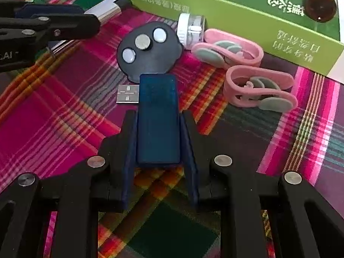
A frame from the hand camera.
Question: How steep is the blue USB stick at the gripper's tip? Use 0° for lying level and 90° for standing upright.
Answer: 2°

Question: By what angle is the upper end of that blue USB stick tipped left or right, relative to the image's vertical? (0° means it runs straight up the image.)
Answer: 1° right

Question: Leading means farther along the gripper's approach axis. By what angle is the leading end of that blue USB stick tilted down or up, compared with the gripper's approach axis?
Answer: 36° up

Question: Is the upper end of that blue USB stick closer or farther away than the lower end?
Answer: Farther away

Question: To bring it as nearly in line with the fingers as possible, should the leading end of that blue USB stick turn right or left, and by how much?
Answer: Turn it 2° left

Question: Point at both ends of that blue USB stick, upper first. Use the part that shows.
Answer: column 159, row 73 and column 157, row 168

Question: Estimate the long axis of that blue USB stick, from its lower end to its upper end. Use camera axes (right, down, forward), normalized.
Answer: x=-0.01, y=-0.93, z=0.37

